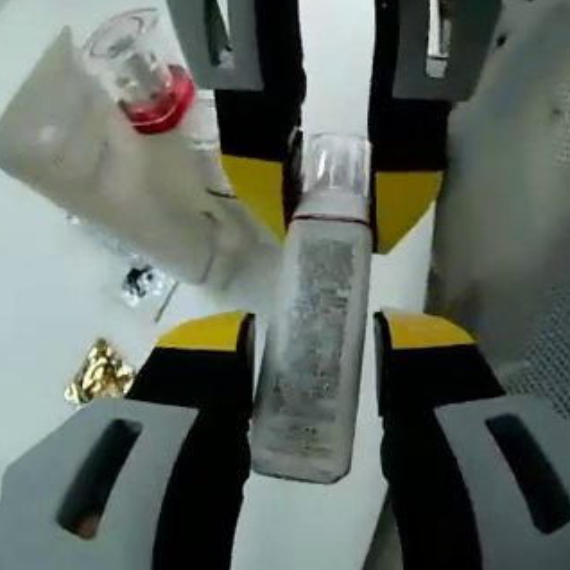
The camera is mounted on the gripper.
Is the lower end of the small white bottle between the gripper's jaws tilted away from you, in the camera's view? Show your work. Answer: Ends: lower column 293, row 480; upper column 341, row 135
Axis, upper to lower (right, down, forward): [-0.17, 0.91, -0.37]
Result: no
